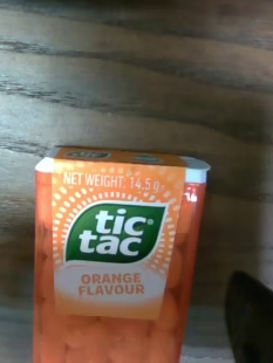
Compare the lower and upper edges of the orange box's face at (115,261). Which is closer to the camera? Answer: Upper
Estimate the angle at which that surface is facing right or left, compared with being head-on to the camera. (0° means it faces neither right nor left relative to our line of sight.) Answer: 2 degrees right
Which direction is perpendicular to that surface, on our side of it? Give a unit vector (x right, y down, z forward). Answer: (0.08, 0.27, -0.96)
